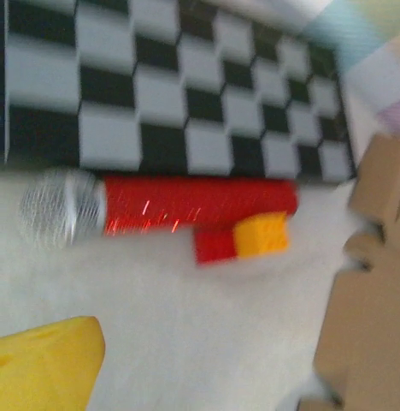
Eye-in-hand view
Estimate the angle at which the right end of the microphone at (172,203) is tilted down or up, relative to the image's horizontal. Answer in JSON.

{"direction": "up", "degrees": 3}

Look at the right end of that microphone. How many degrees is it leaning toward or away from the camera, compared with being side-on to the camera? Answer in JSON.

{"direction": "away", "degrees": 27}

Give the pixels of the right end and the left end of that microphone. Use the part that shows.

(296,196) and (19,212)

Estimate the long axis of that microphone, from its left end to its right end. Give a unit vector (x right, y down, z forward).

x=0.88, y=-0.06, z=0.47

